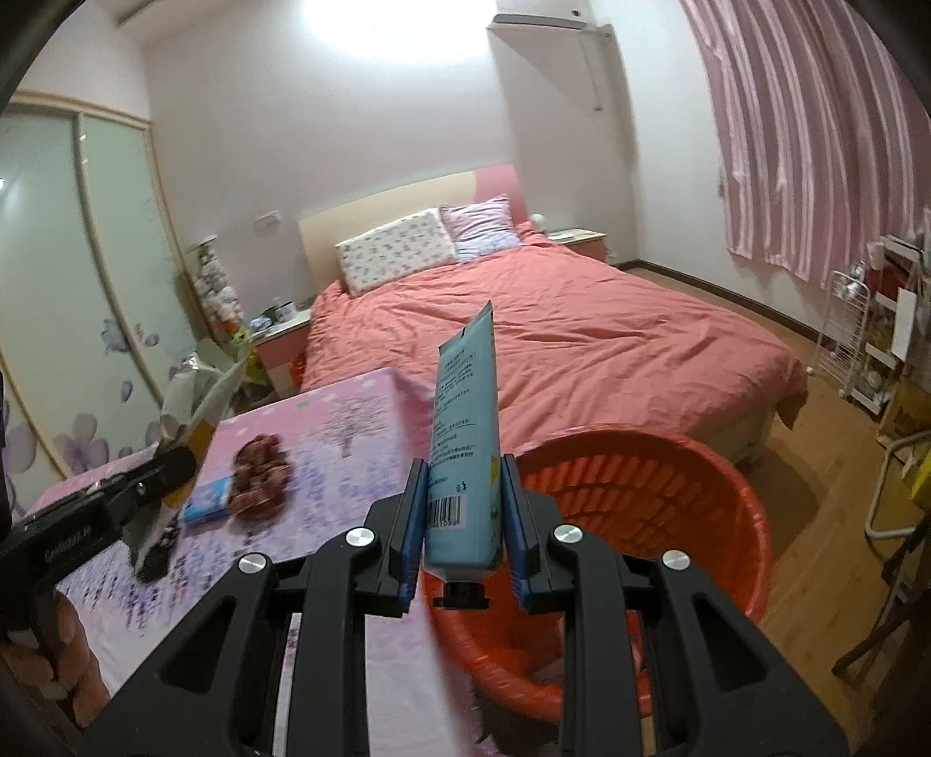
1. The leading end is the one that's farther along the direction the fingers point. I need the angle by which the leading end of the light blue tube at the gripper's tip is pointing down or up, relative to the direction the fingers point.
37 degrees up
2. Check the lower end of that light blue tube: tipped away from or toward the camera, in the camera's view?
toward the camera
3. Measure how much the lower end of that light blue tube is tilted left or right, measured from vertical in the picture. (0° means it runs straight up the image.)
2 degrees left
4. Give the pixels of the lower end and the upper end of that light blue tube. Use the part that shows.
(460, 582) and (471, 301)
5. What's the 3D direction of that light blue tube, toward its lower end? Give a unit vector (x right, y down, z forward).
(-0.03, 0.79, -0.62)
